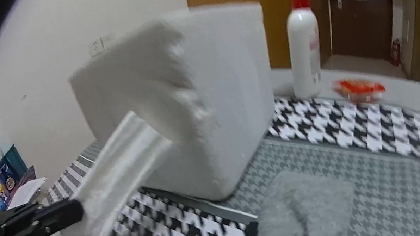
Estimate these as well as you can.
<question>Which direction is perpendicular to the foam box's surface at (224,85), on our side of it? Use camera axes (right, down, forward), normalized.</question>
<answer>(0.79, 0.00, -0.61)</answer>
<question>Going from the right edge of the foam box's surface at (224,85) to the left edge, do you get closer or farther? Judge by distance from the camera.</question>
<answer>Closer.</answer>
